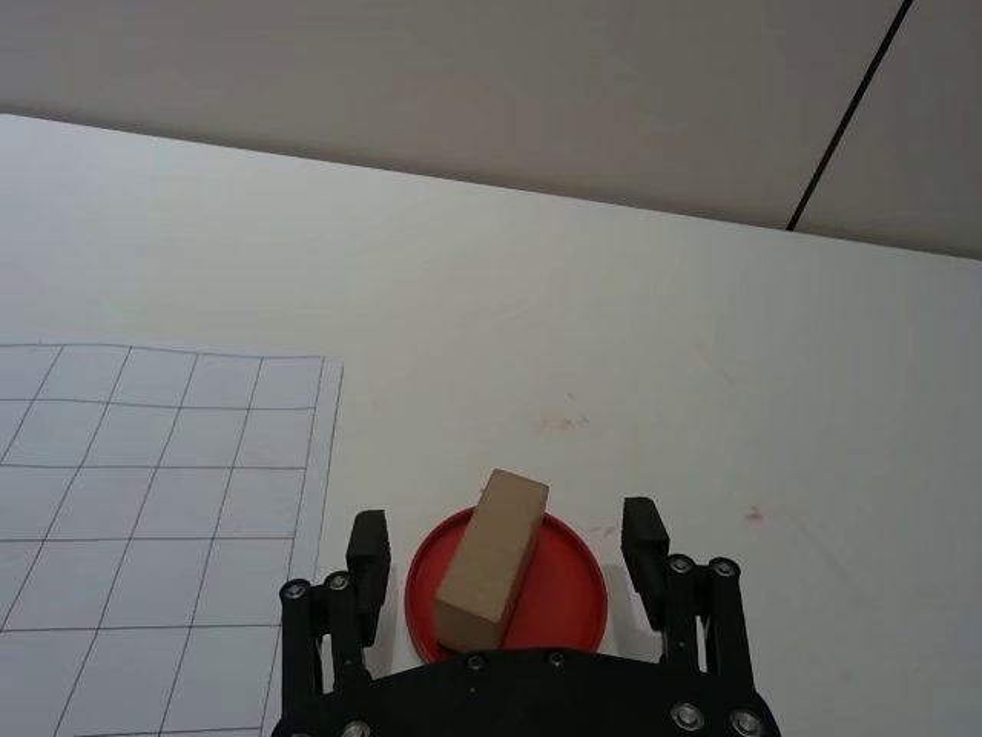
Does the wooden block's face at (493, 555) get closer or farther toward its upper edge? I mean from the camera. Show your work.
Normal (right, down, forward): (0.10, -0.71, -0.69)
Result: Farther
